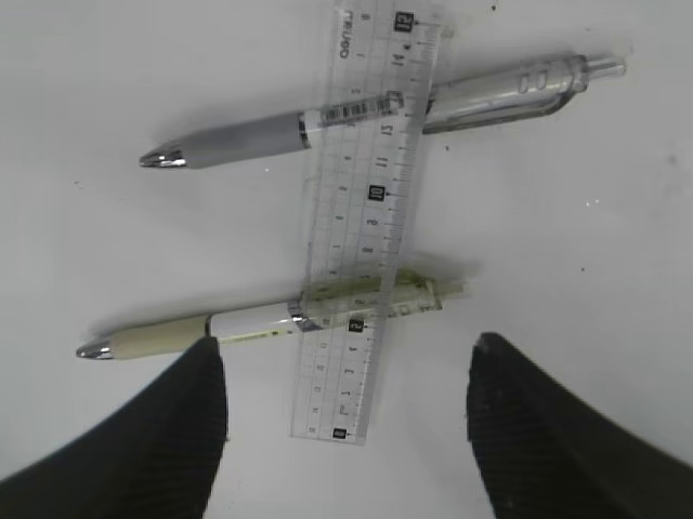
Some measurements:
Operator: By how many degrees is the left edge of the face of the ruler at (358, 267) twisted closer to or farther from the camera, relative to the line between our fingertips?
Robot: 8 degrees farther.
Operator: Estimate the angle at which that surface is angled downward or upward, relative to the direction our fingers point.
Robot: 3 degrees up.
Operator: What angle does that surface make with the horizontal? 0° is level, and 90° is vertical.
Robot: 3 degrees.
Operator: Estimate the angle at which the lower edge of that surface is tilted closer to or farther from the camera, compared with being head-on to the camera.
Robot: 25 degrees farther.
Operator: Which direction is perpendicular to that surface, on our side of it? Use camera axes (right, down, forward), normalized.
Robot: (-0.11, 0.40, -0.91)
